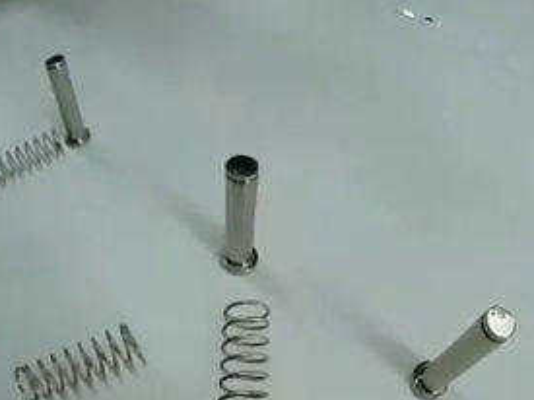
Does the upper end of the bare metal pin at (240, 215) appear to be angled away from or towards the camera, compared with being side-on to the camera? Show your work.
Ends: upper (242, 156); lower (238, 274)
Axis, lower to upper (right, down, forward): (0.07, -0.66, -0.75)
Result: Towards the camera
